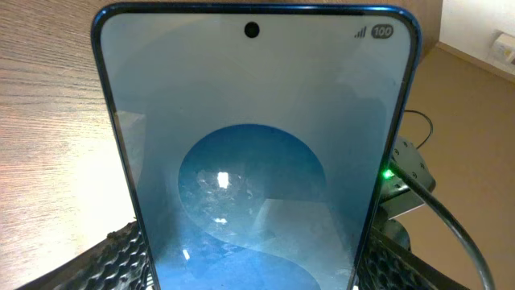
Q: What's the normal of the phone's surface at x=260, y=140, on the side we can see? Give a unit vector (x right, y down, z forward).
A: x=-0.04, y=0.42, z=-0.91
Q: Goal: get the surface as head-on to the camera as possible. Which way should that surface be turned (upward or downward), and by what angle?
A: turn it 24 deg up
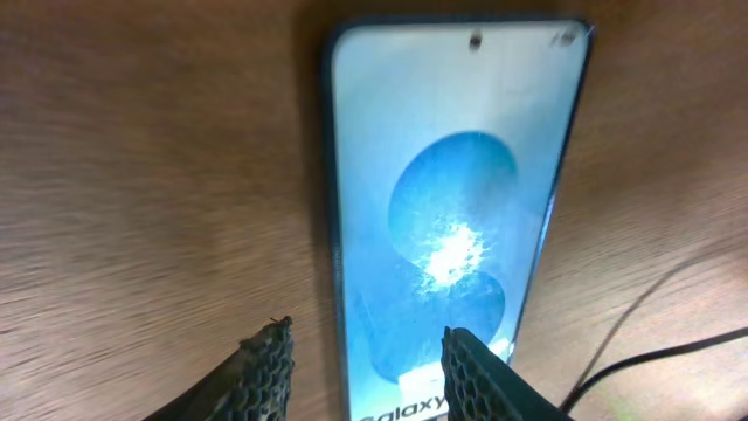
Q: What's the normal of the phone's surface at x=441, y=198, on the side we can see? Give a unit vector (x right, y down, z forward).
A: x=0.33, y=0.45, z=-0.83
